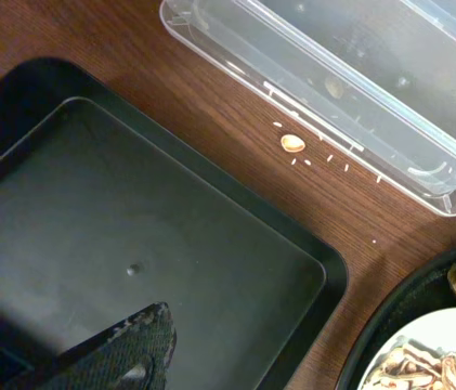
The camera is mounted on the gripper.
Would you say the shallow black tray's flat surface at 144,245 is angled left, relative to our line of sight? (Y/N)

Y

